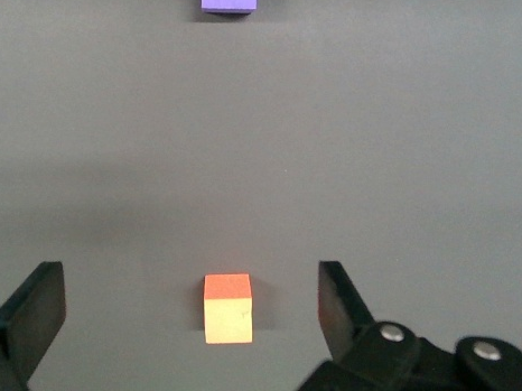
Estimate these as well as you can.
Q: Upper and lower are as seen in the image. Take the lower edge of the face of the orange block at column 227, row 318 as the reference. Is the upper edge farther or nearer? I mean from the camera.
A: Nearer
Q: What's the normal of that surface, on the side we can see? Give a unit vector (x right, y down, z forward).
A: (0.09, 0.32, -0.94)
